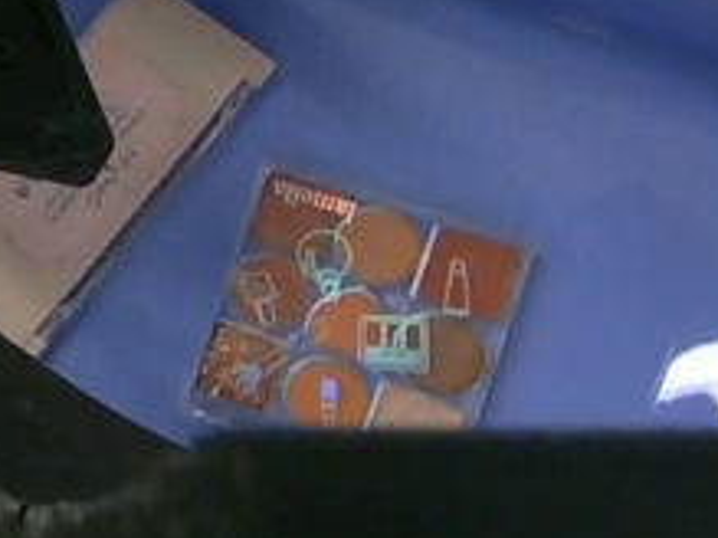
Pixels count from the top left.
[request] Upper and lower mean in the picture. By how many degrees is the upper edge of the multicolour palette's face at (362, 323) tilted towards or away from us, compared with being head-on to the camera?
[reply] 0°
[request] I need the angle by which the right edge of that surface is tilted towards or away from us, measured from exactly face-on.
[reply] away by 6°
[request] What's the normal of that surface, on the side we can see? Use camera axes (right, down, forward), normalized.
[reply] (0.10, -0.04, -0.99)
